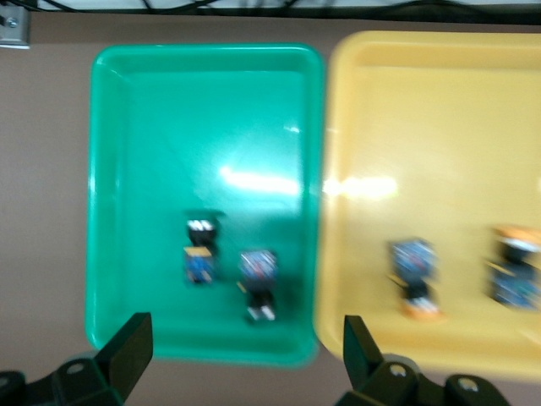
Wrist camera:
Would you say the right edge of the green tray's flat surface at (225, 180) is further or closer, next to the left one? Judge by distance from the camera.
closer

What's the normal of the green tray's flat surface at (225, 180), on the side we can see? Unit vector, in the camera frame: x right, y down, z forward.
(-0.08, 0.01, -1.00)

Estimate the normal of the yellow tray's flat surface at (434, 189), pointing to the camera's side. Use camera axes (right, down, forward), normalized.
(-0.09, 0.01, -1.00)

